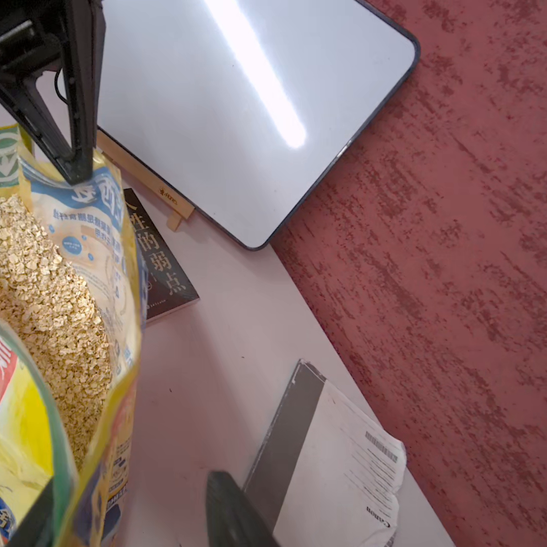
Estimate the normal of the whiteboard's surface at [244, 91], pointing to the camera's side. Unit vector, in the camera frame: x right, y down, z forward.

(0.04, 0.25, -0.97)

